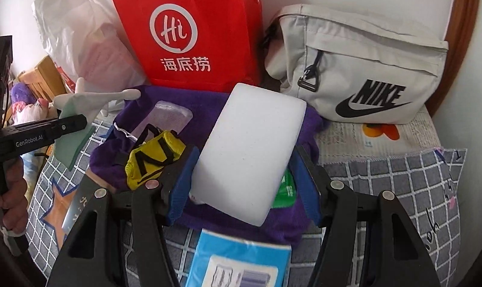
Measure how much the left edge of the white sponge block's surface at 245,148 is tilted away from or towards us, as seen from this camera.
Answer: 6 deg away
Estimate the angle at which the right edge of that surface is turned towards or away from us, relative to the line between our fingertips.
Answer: 7 deg towards
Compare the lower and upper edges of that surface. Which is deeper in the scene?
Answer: Upper
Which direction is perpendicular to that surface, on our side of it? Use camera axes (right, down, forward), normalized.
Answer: (-0.13, -0.24, -0.96)
